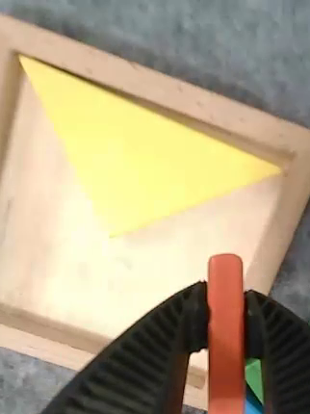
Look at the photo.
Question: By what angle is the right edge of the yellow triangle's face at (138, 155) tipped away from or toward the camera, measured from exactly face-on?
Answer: toward by 17 degrees

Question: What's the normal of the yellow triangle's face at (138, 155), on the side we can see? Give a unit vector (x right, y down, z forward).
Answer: (-0.26, 0.20, -0.94)

